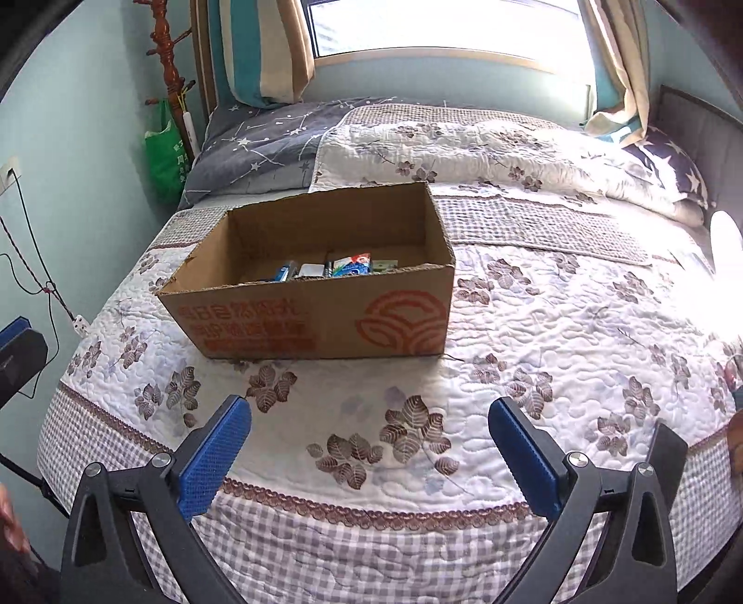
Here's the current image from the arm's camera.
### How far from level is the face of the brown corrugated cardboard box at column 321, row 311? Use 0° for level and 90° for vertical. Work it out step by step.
Normal (right, down, forward): (-0.02, 0.71, -0.70)
Up: (-0.09, -0.69, -0.72)
Result: 89 degrees

